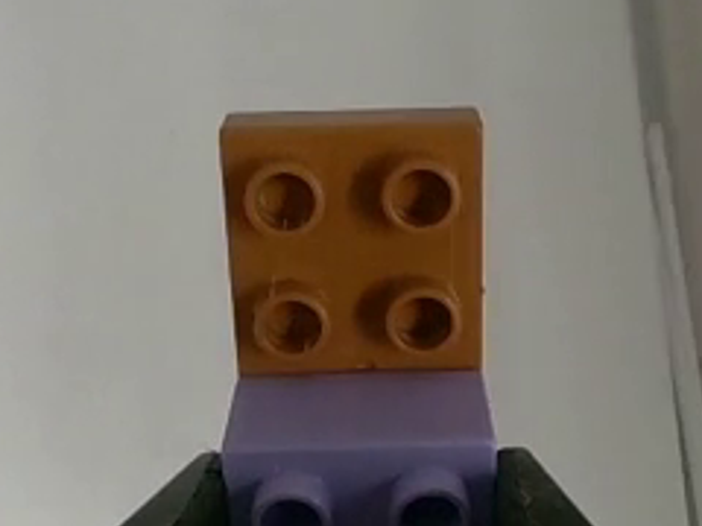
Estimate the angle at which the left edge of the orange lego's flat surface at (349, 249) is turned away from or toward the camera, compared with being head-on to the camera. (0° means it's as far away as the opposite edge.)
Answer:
2° away from the camera
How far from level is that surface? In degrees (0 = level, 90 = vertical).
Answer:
39°
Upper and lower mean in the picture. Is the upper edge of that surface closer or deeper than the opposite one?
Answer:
closer
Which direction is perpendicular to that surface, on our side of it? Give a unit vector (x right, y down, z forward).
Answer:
(-0.03, 0.22, -0.97)
